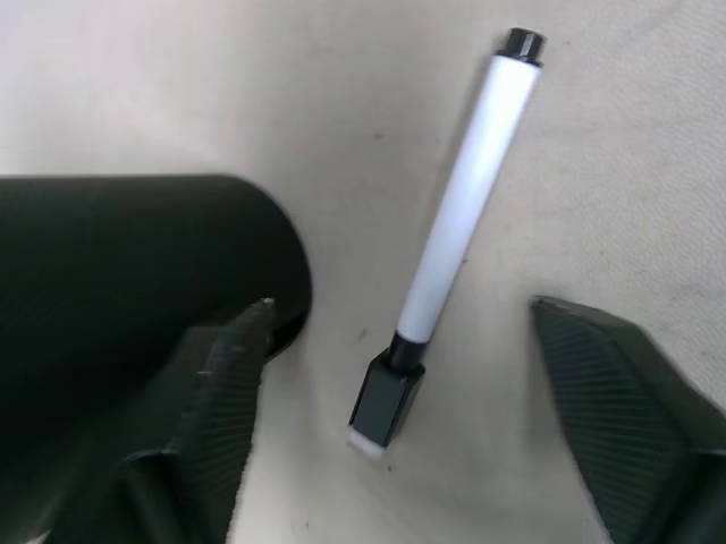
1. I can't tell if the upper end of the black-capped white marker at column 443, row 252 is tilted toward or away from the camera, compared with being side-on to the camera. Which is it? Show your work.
Ends: upper column 527, row 30; lower column 366, row 454
Axis, lower to upper (right, down, forward): x=0.29, y=-0.90, z=-0.34
Result: toward
